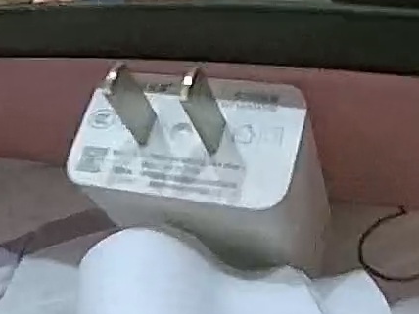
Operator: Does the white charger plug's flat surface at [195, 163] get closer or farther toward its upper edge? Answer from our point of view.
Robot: Farther
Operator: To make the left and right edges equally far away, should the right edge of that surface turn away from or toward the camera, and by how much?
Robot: Turn it away from the camera by 19°
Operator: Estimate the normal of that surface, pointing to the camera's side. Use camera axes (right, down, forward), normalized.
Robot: (-0.28, -0.41, -0.87)
